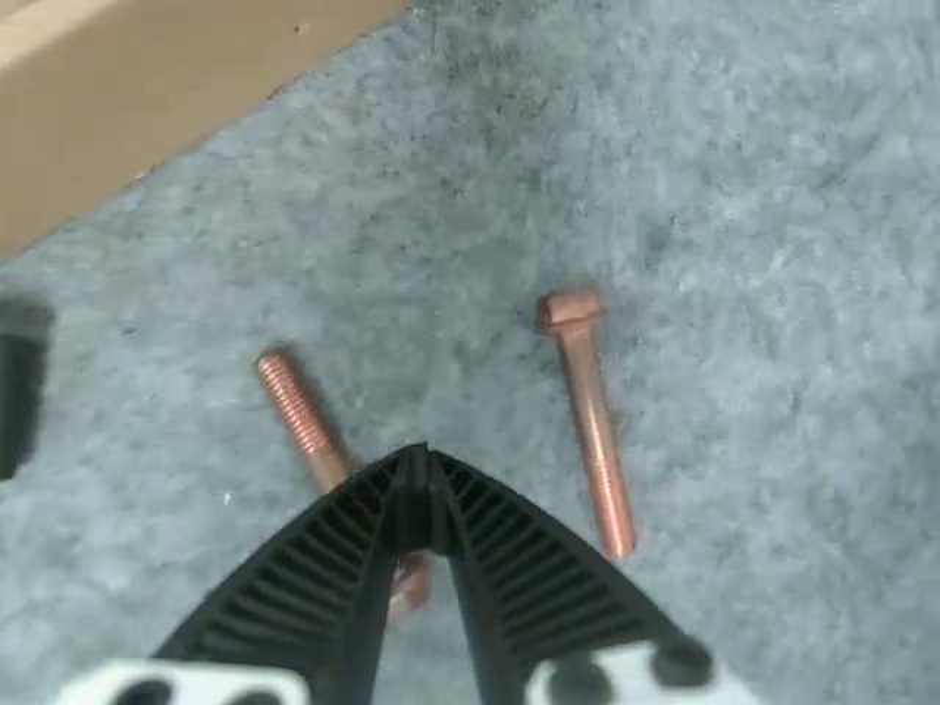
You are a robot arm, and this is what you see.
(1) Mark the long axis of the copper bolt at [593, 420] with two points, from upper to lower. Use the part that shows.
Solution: [564, 291] and [623, 556]
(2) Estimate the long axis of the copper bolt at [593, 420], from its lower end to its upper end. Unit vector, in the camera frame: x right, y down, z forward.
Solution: [-0.23, -0.96, -0.13]
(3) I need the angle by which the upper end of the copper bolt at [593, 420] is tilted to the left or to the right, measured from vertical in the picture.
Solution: 13° to the left
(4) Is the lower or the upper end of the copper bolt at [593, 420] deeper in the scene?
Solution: the lower end
